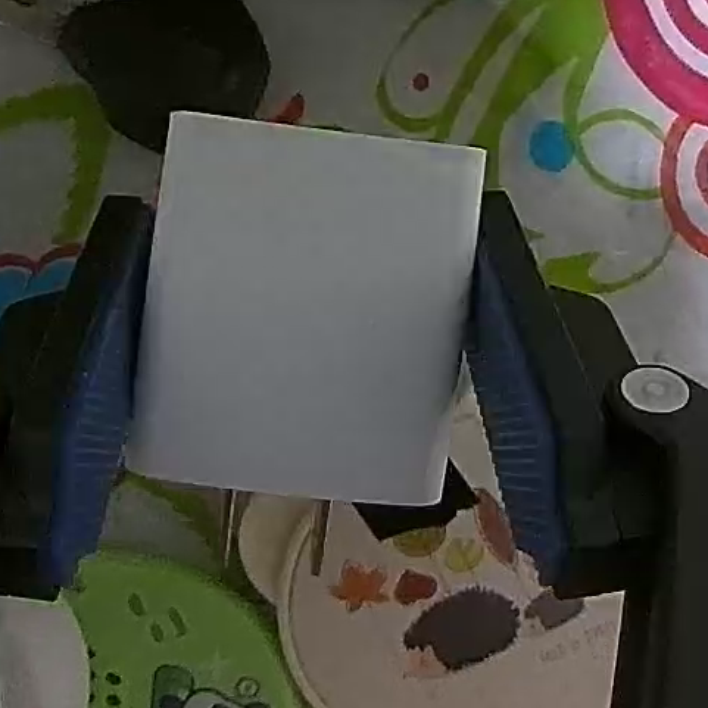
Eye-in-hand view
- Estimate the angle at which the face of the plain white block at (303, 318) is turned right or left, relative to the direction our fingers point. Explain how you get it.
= Normal (right, down, forward): [-0.01, 0.13, -0.99]
Fingers: [-0.05, -0.61, 0.79]
Result: left by 5°
